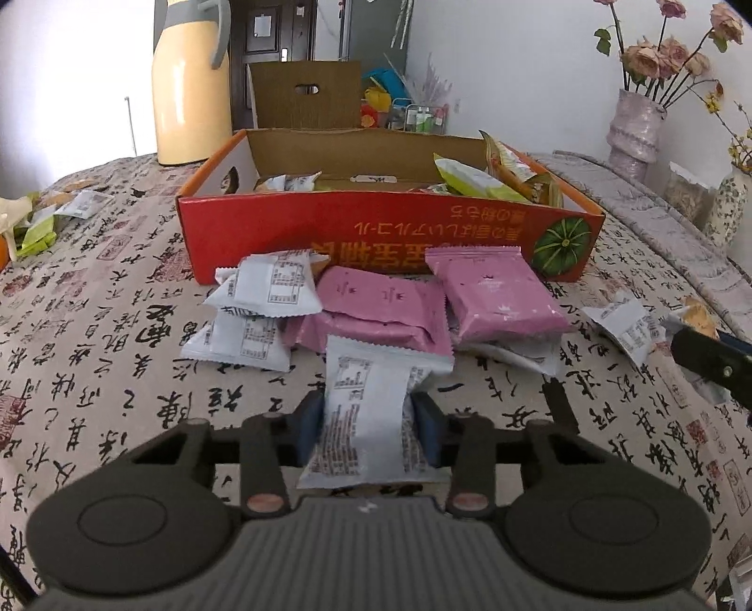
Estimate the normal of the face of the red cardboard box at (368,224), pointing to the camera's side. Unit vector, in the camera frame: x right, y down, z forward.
[0.13, 0.66, -0.74]
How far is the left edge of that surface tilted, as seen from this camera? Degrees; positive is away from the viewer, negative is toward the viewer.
-7
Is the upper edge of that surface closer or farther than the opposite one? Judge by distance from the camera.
Closer
